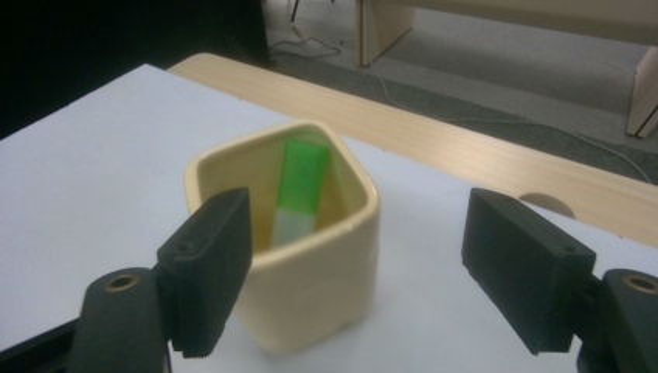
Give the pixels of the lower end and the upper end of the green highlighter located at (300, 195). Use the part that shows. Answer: (290, 249) and (309, 142)
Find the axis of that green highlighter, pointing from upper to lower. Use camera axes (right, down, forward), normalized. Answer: [-0.19, 0.97, 0.14]
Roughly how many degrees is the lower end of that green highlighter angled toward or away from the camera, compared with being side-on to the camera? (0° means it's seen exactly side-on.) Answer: Away by 11°.
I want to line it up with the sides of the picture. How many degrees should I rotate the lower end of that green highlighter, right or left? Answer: Turn it right by 10°.
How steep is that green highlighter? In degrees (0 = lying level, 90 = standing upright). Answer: 48°.
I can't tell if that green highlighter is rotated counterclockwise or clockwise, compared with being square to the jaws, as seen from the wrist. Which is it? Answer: Clockwise.
